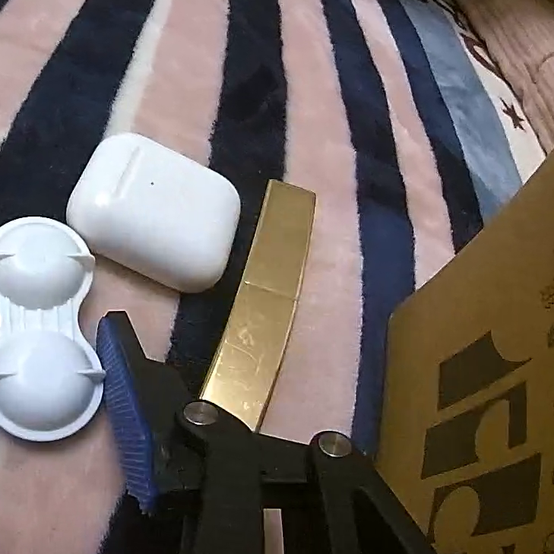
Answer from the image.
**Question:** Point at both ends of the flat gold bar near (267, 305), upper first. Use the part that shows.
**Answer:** (292, 183) and (230, 423)

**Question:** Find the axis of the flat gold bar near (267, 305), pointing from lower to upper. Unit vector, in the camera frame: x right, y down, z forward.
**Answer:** [0.18, -0.83, 0.53]

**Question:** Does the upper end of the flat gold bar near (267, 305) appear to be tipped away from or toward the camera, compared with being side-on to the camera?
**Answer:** away from the camera

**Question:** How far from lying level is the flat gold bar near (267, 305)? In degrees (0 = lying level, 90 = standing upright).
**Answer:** 3 degrees

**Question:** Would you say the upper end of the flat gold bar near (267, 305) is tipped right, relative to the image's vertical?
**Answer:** yep

